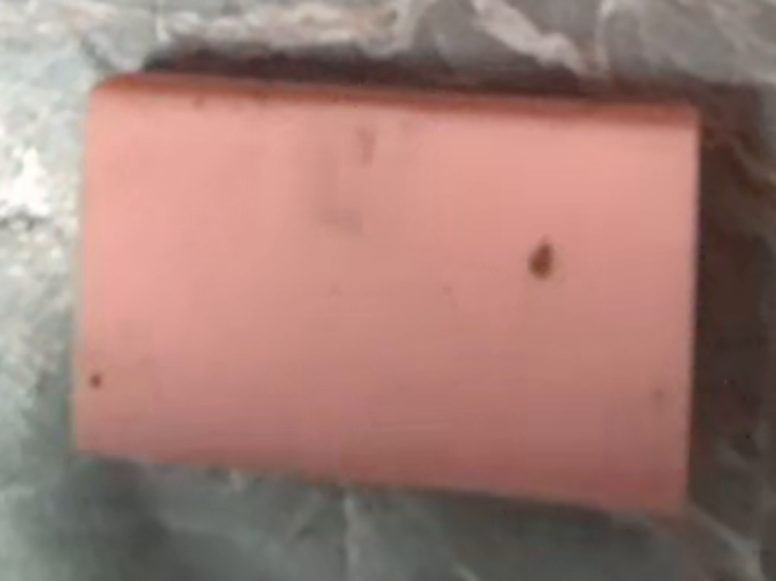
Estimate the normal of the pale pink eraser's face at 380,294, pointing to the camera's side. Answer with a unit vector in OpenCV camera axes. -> [-0.20, 0.23, -0.95]
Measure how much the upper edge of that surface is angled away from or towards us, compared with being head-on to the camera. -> Towards by 14°.
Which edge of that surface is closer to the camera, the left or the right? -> Right.
